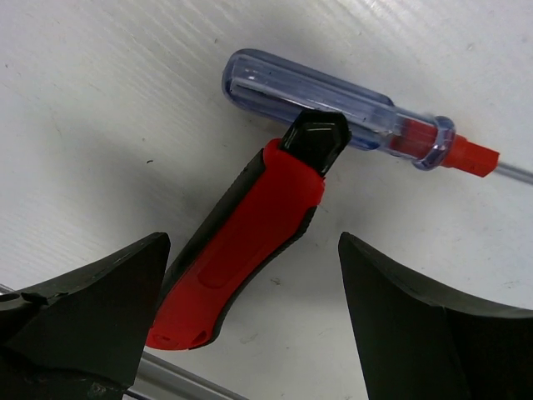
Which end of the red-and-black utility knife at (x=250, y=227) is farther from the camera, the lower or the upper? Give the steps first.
Ends: upper (x=337, y=111); lower (x=156, y=352)
Axis, lower to upper (right, down, forward): x=0.52, y=-0.70, z=-0.48
Result: Lower.

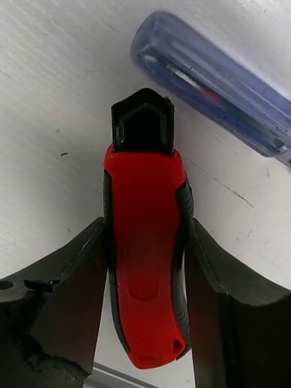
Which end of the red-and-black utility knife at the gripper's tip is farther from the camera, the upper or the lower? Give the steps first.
Ends: upper (x=143, y=89); lower (x=149, y=368)
Axis, lower to upper (right, down, forward): x=-0.02, y=-0.87, z=-0.49
Result: Lower.

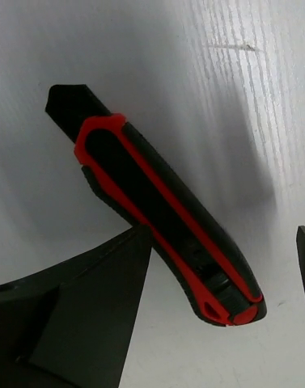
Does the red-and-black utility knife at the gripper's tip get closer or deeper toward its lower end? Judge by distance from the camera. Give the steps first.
Ends: lower (x=254, y=325); upper (x=57, y=83)
Axis, upper to lower (right, down, forward): x=0.60, y=0.76, z=0.24
Result: Deeper.

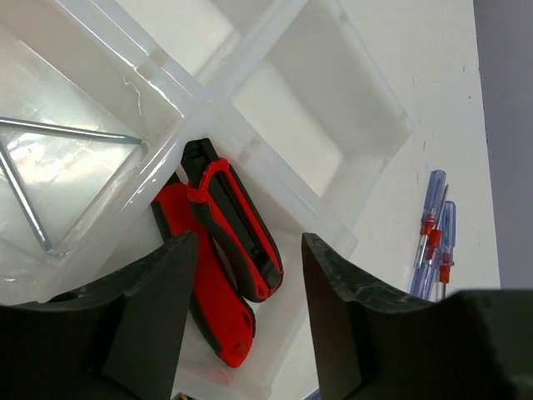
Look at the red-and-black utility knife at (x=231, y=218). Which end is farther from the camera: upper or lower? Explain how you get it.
Ends: lower (x=271, y=296); upper (x=191, y=141)
Axis, upper to lower (right, down, forward): x=0.28, y=0.71, z=0.65
Result: Lower.

